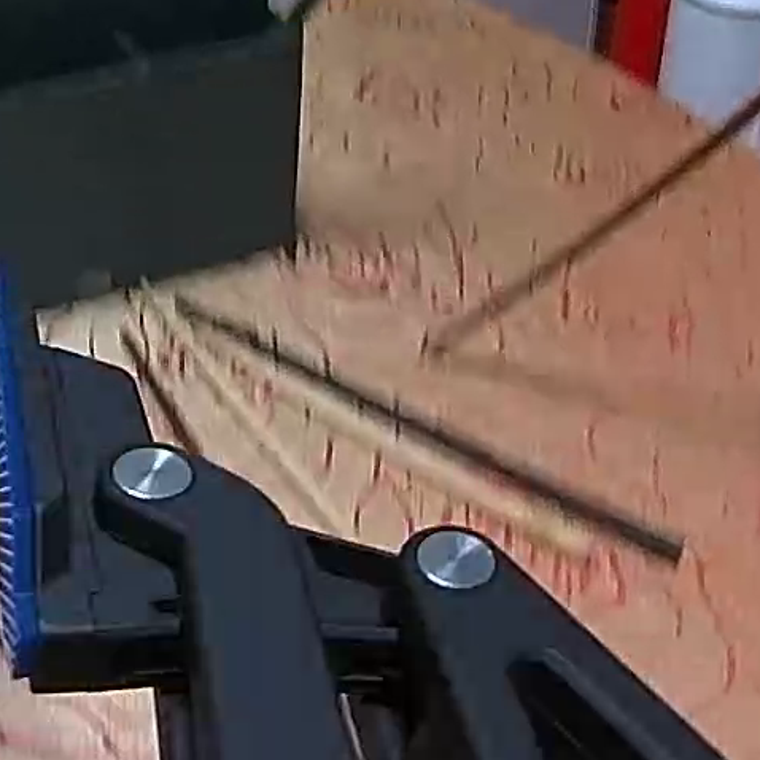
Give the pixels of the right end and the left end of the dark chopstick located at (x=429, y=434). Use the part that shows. (x=683, y=555) and (x=172, y=301)
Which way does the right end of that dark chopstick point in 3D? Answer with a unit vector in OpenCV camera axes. [0.84, 0.43, -0.32]
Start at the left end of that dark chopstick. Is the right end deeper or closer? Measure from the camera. Closer
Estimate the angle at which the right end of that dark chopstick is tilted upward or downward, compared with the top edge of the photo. Down by 26 degrees
